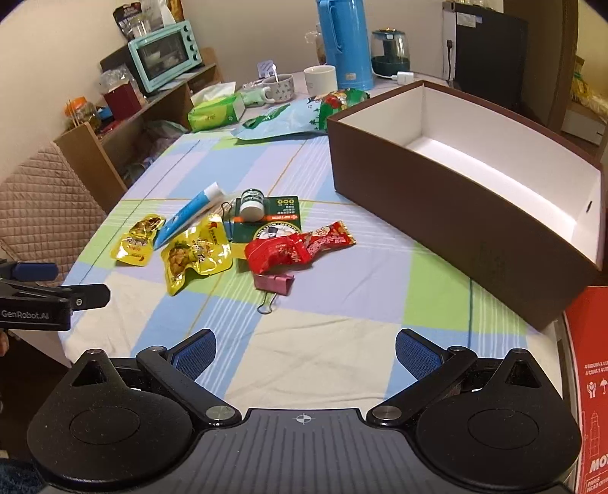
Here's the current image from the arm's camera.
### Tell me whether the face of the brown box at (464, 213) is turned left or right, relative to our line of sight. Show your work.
Normal (right, down, forward): (-0.75, 0.58, -0.32)
Result: left

